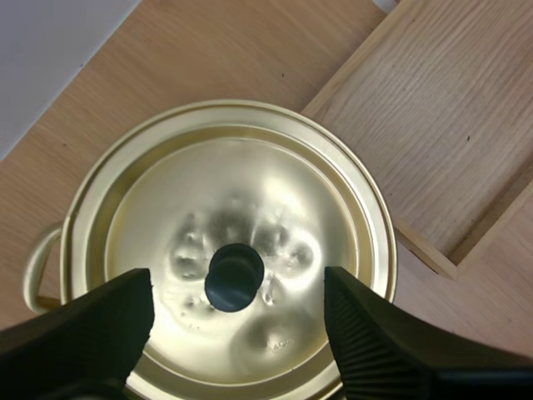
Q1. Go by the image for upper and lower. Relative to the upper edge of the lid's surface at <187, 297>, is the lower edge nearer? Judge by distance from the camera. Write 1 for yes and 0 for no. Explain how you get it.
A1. Normal (right, down, forward): x=0.00, y=0.17, z=-0.99
Result: 0

